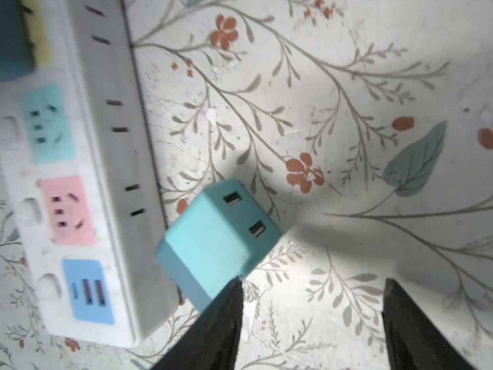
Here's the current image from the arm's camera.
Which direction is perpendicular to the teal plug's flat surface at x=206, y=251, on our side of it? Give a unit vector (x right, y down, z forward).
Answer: (-0.50, 0.19, -0.85)
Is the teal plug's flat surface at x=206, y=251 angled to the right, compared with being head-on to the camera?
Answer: no
